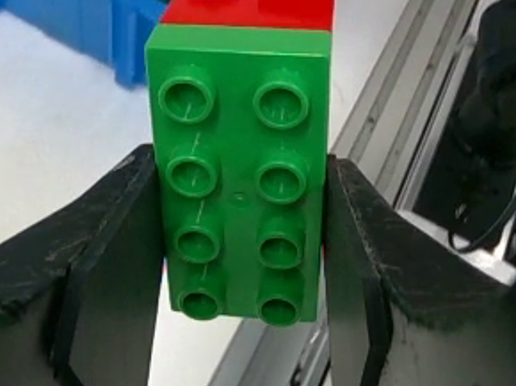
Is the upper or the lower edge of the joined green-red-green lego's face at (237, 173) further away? lower
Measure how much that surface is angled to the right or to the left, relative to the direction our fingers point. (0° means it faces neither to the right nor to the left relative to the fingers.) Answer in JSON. {"direction": "left", "degrees": 3}
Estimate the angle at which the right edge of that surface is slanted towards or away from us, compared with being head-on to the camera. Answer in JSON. {"direction": "towards", "degrees": 7}
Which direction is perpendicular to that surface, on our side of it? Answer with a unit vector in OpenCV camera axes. (-0.07, 0.62, -0.78)
